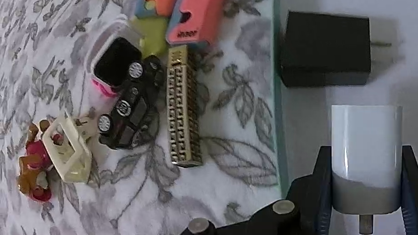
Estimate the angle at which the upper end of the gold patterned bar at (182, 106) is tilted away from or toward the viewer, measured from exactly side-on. 20 degrees away
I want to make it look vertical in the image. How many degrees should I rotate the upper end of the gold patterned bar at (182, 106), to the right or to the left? Turn it 1 degree right
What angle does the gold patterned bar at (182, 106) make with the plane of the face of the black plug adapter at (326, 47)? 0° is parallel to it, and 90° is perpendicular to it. 2 degrees
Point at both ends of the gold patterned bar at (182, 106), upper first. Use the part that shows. (183, 45) and (186, 167)
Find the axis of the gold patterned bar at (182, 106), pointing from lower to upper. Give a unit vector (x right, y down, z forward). x=-0.06, y=-0.95, z=0.30
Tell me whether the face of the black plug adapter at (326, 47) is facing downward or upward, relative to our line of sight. Up
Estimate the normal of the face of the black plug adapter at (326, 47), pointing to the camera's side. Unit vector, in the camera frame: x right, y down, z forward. x=-0.34, y=-0.22, z=-0.91
